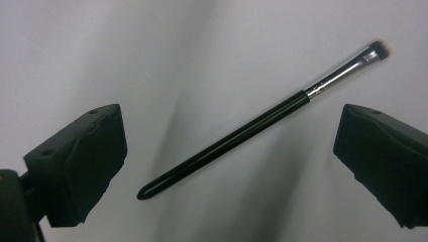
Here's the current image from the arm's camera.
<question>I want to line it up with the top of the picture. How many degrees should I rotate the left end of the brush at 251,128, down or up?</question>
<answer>turn it up by 31 deg</answer>
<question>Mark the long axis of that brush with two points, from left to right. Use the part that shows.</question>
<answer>137,198 and 384,47</answer>
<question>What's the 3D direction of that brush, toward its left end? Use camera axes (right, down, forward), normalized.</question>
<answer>[-0.85, 0.53, 0.05]</answer>
